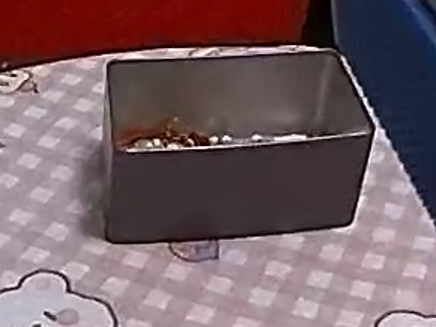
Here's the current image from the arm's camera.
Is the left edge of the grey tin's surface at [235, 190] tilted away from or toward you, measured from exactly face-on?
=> Toward
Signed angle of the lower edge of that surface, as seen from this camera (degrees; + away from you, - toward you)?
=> 40
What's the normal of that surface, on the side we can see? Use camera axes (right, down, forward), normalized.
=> (0.16, 0.60, -0.78)
